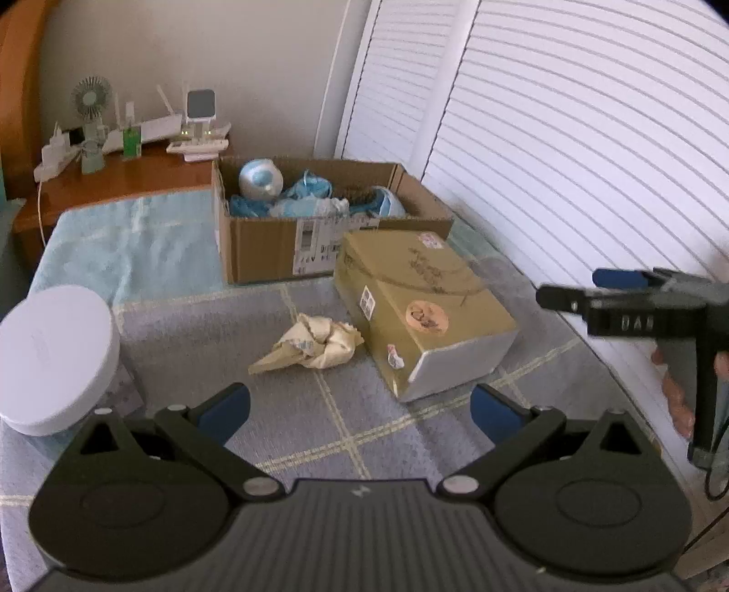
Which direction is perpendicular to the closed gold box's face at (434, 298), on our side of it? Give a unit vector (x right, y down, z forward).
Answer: x=0.23, y=-0.73, z=-0.65
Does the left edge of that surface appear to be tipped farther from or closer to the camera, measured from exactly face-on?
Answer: Closer.
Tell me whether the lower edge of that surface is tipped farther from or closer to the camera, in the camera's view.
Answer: Closer.
